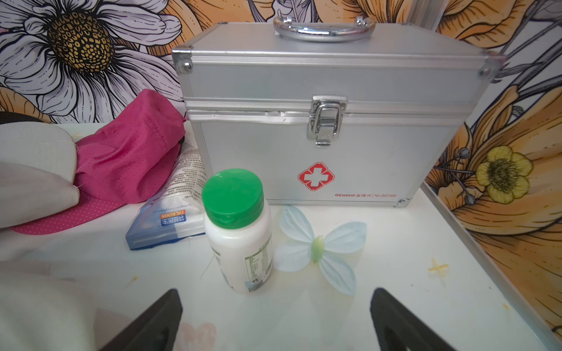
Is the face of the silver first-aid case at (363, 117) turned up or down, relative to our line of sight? Down
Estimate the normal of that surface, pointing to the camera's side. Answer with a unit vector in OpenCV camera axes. (0.01, 0.65, -0.76)
